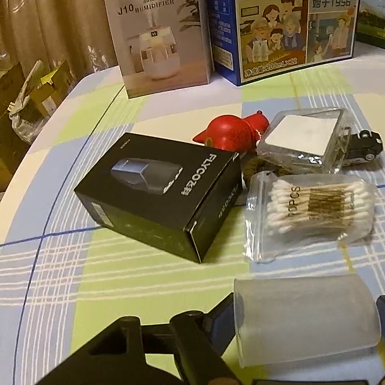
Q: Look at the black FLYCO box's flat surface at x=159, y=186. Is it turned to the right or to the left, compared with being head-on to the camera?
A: left
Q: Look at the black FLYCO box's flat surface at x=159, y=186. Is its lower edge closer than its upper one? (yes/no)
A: yes
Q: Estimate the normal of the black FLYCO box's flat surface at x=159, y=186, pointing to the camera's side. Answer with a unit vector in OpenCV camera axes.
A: [-0.25, -0.65, -0.71]
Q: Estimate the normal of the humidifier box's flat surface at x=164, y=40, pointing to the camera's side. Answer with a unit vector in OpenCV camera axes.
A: [-0.08, 0.71, -0.70]
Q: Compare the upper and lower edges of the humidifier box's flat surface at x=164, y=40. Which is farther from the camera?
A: lower
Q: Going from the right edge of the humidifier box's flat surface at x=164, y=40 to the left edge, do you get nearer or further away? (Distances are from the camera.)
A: further away
